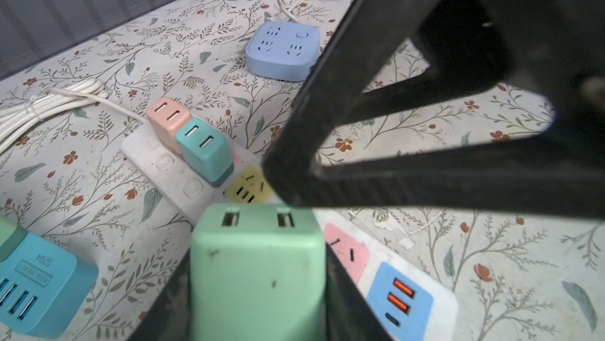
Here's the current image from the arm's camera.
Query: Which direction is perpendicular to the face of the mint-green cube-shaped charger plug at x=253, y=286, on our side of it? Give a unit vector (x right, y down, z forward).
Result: (0.15, 0.21, -0.97)
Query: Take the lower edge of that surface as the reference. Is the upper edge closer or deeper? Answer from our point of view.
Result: closer
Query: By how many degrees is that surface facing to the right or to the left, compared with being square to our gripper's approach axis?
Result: 2° left
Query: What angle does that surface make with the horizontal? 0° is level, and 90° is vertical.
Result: 43°
